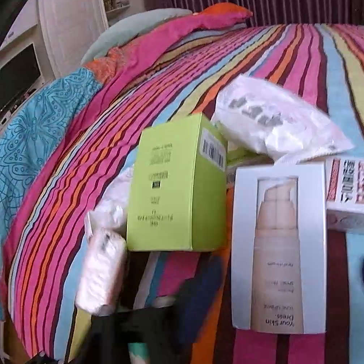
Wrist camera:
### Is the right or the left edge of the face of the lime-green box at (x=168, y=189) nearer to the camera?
right

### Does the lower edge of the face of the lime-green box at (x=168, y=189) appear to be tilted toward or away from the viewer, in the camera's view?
toward

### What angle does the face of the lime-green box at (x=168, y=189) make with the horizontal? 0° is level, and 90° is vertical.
19°

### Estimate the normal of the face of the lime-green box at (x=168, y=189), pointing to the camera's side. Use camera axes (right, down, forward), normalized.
(-0.49, -0.40, -0.77)

